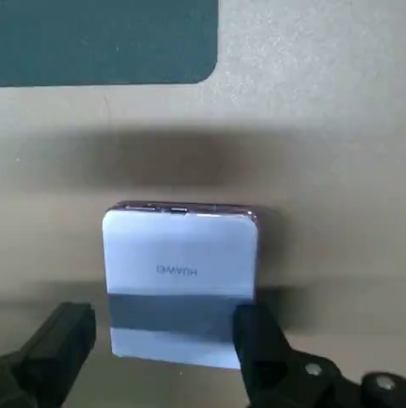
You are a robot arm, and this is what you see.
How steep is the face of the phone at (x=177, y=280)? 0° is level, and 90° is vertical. 2°.
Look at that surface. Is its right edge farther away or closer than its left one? Closer.
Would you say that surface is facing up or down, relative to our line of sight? Down.
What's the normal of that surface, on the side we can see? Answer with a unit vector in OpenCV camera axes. x=-0.09, y=0.27, z=-0.96
